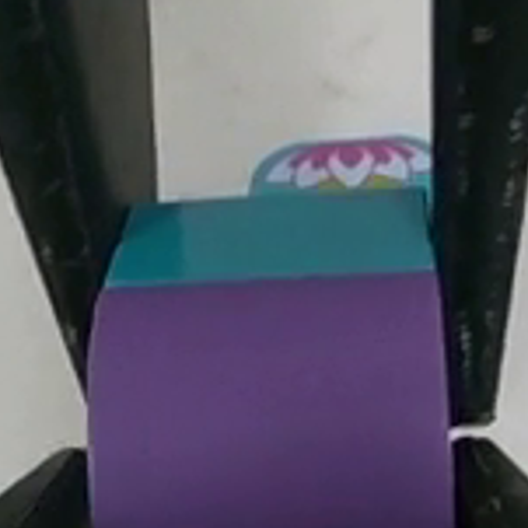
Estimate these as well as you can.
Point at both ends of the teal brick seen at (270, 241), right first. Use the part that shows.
(431, 238) and (108, 244)
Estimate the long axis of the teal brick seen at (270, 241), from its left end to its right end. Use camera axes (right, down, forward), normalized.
(0.99, -0.02, -0.17)
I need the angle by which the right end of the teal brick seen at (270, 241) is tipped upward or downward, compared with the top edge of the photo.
1° upward.
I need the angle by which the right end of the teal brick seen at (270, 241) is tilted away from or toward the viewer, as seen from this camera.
10° toward the viewer.
